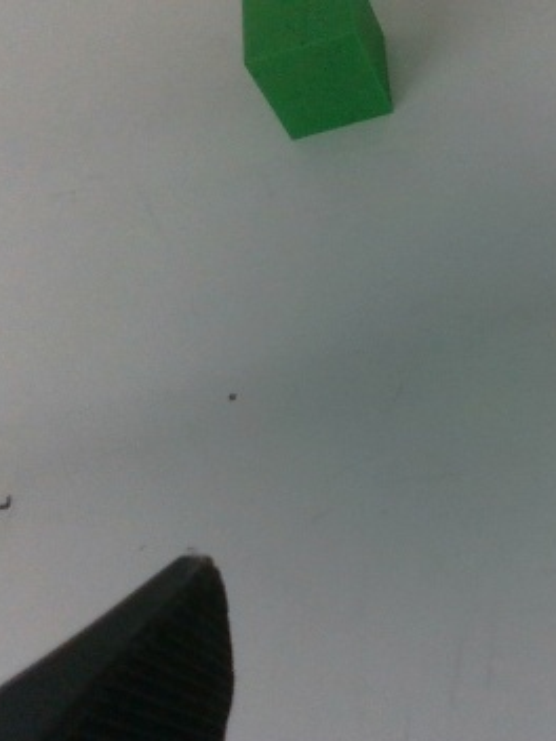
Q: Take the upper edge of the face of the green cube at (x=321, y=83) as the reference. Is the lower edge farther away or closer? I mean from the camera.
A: Farther away.
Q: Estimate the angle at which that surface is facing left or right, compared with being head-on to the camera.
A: Right by 2 degrees.
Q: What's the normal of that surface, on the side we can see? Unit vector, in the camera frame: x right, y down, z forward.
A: [0.02, 0.87, -0.50]
